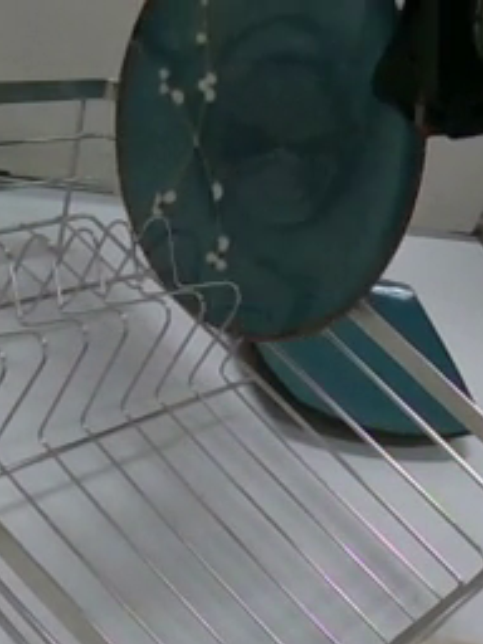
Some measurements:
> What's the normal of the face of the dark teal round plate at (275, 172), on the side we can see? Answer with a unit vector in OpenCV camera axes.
(-0.55, 0.04, -0.83)
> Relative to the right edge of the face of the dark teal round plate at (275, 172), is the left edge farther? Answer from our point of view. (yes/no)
yes
